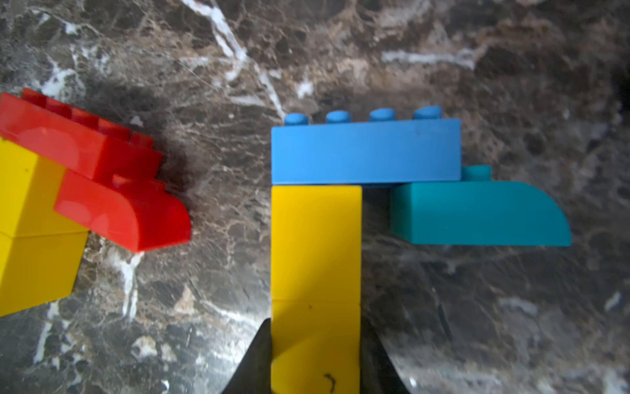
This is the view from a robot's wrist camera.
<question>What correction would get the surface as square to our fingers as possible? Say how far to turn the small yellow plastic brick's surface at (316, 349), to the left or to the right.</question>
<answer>turn it 5° right</answer>
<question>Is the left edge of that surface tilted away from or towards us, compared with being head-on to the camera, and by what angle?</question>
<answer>4° away</answer>
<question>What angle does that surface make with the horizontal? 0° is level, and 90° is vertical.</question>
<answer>5°</answer>
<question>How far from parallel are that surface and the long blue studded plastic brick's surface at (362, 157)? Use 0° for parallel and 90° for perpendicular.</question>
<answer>1°</answer>
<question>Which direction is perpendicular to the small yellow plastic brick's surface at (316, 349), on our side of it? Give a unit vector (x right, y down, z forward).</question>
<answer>(-0.07, 0.00, -1.00)</answer>
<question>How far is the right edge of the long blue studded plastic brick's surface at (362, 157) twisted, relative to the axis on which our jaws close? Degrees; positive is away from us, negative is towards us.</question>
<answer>-5</answer>
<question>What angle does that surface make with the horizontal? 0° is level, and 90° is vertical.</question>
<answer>4°</answer>
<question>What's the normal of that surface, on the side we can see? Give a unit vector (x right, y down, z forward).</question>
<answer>(-0.08, -0.01, -1.00)</answer>
